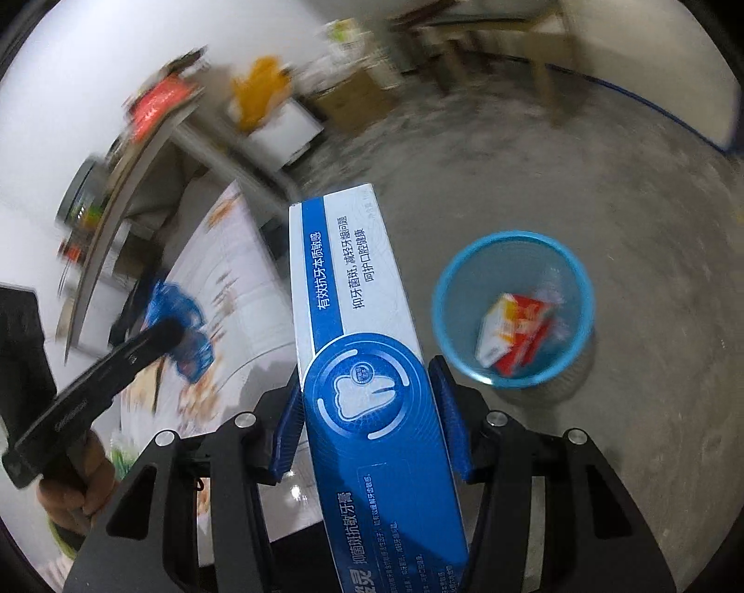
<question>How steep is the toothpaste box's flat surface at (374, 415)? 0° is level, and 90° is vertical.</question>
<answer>24°.</answer>
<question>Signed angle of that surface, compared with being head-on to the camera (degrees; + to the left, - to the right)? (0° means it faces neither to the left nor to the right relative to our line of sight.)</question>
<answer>8</answer>
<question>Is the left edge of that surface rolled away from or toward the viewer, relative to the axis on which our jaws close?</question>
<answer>Away from the viewer.</answer>
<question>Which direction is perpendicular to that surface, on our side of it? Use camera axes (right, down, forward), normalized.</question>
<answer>(-0.14, -0.50, -0.85)</answer>
